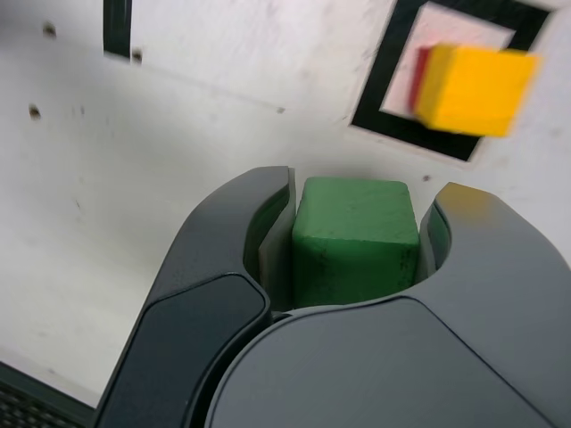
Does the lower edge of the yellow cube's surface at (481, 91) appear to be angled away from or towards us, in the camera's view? away from us
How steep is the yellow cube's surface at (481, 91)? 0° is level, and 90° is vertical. 3°
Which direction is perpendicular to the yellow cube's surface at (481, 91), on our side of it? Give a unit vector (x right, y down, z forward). [-0.14, 0.46, -0.88]
